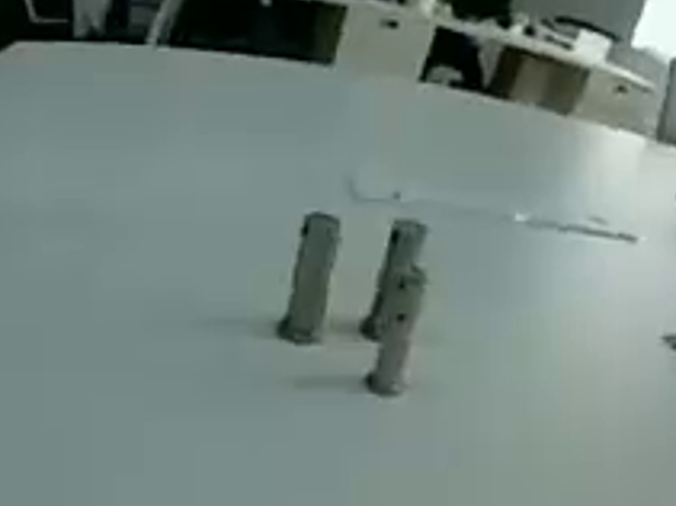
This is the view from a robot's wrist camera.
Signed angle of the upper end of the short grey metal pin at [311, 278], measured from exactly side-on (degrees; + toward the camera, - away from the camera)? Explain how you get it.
Ends: upper [324, 212]; lower [300, 343]
Axis, lower to upper (right, down, forward): (0.18, -0.91, -0.38)
Result: 25

